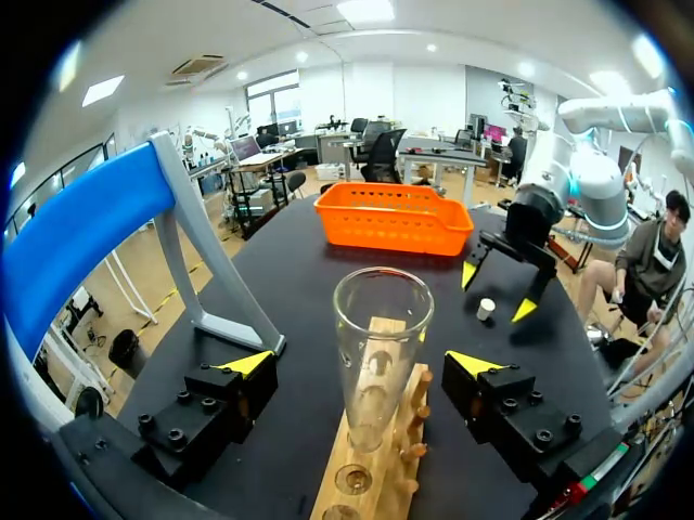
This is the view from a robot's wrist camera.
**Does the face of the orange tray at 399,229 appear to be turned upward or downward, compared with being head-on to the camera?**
Downward

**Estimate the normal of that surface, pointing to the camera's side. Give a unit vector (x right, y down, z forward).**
(-0.25, 0.69, -0.68)

